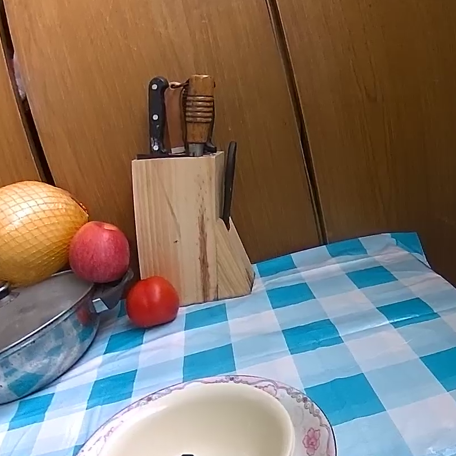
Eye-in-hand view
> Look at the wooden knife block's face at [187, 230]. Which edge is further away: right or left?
left
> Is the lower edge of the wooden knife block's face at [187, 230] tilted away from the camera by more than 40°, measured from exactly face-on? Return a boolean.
false
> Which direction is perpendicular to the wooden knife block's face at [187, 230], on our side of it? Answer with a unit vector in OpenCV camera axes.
x=-0.14, y=0.27, z=-0.95
